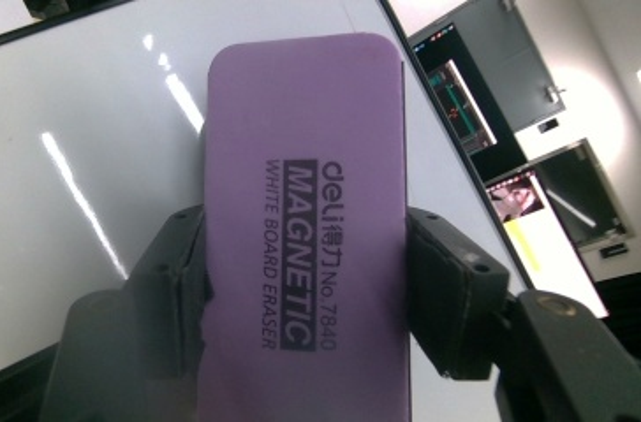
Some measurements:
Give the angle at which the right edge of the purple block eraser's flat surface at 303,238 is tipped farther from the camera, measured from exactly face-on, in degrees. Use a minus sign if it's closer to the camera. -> -3
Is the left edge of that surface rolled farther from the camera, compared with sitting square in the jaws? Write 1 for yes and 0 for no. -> 1
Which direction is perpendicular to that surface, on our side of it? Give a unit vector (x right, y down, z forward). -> (-0.01, 0.00, -1.00)
